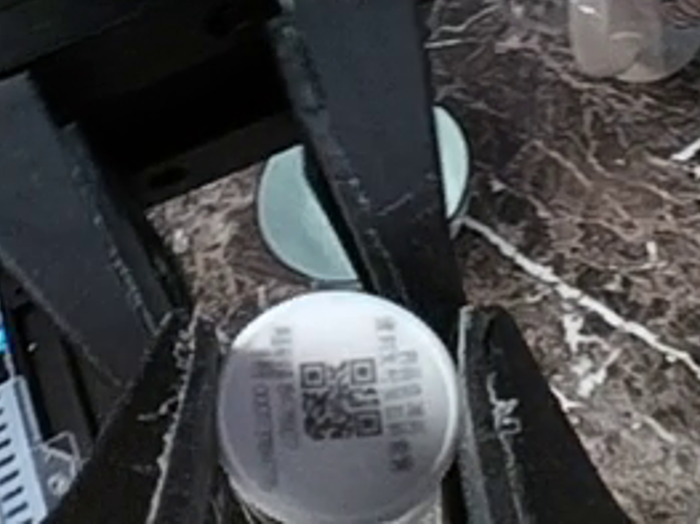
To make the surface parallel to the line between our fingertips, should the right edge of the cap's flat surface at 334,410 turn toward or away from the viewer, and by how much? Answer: turn it 3 degrees away from the viewer
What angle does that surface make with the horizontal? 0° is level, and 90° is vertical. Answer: 21 degrees
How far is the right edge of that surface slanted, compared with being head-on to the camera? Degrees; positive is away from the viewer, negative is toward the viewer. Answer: -4
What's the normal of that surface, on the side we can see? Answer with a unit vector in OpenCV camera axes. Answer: [-0.05, -0.26, -0.97]
